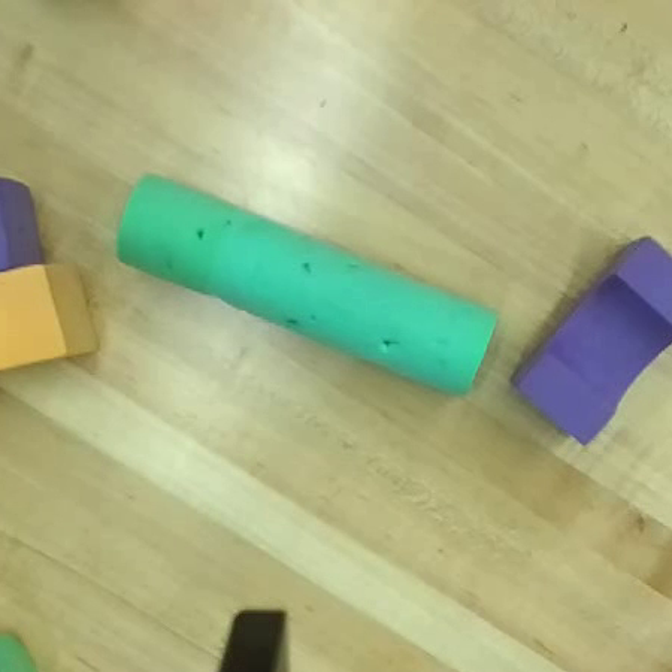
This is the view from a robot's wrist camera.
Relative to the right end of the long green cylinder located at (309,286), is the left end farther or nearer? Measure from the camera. Farther
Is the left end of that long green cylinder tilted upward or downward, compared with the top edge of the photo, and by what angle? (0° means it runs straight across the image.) Up by 23°
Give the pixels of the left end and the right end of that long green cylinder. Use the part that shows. (125,207) and (482,360)
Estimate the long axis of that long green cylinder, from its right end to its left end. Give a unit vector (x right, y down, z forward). (-0.91, -0.38, 0.13)
